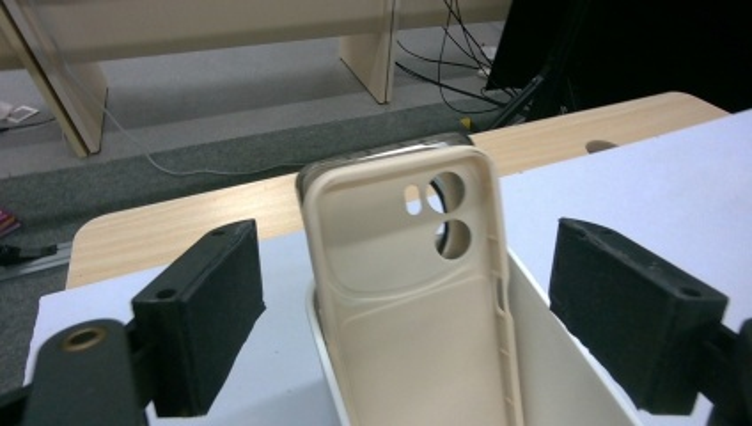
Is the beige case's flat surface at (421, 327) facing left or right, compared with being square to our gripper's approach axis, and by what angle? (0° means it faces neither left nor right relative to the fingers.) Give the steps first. Normal (right, down, forward): x=0.26, y=0.12, z=-0.96
Fingers: x=0.00, y=-0.30, z=0.95
Result: 16° right
